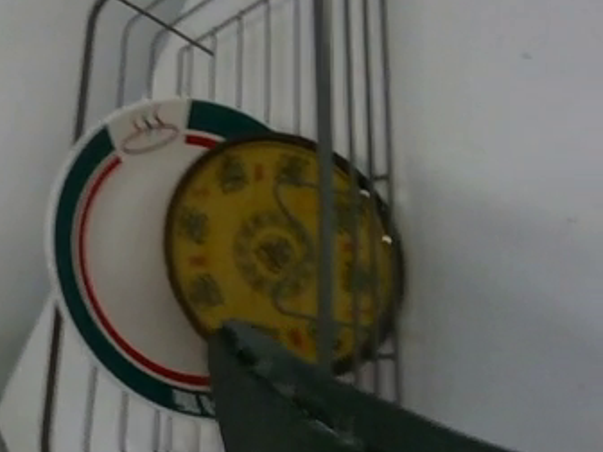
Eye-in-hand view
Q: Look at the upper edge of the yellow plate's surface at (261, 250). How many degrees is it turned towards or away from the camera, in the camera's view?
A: Away by 6 degrees
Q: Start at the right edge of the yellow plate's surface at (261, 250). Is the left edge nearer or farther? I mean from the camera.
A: Nearer
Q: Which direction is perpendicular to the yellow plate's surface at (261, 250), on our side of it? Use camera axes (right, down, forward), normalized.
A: x=0.40, y=-0.13, z=-0.91
